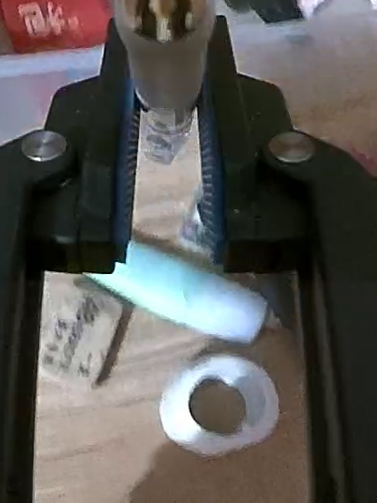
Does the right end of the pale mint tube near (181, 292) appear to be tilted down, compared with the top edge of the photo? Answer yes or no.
Yes.
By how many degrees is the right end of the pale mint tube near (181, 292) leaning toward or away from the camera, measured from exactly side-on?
0°.
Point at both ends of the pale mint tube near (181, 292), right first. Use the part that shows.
(263, 325) and (101, 254)
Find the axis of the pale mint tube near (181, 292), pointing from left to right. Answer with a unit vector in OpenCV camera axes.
x=0.90, y=0.44, z=-0.02
